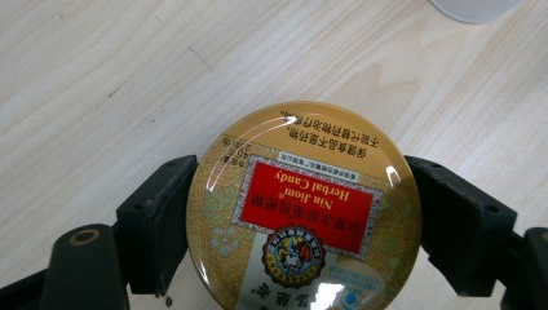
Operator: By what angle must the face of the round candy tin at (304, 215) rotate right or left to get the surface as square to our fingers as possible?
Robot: 0°
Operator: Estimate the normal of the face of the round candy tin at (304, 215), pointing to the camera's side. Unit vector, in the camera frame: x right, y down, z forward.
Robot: (-0.01, -0.10, -1.00)
